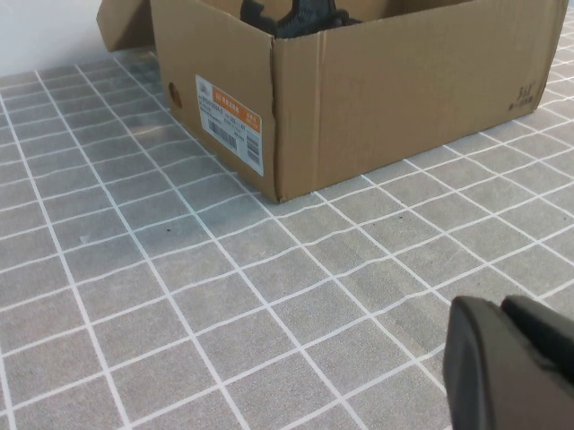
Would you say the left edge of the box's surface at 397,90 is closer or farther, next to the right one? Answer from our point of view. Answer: closer
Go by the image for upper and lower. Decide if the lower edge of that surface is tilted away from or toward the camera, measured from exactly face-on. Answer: away from the camera
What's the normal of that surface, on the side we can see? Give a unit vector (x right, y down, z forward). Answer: [0.54, 0.51, -0.67]
